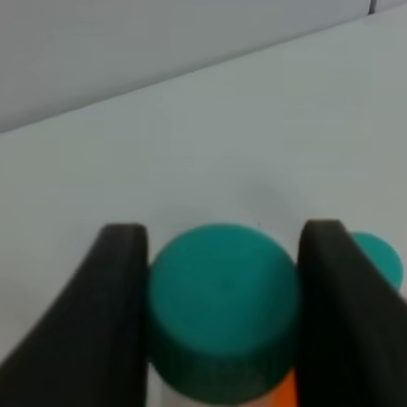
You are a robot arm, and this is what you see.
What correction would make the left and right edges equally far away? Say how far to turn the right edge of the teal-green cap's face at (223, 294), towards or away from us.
turn it towards us by 3°
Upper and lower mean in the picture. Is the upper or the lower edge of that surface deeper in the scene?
upper
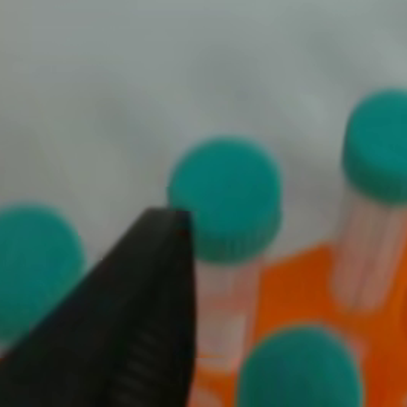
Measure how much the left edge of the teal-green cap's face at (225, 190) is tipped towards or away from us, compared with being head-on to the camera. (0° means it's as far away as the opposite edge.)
0°
